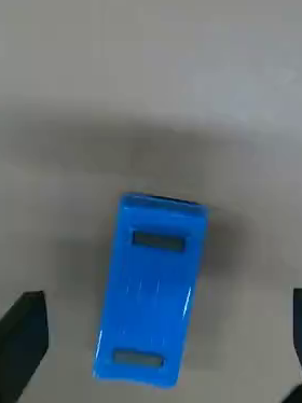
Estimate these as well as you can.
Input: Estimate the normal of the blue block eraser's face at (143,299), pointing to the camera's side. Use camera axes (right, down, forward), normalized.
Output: x=-0.10, y=0.21, z=-0.97
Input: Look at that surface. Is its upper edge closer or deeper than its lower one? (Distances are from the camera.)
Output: Closer
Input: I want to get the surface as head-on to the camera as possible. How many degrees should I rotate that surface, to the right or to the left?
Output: Turn it right by 7°
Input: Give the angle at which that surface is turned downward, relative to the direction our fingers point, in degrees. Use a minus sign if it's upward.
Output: -2
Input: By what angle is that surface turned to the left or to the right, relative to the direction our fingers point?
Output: Right by 1°
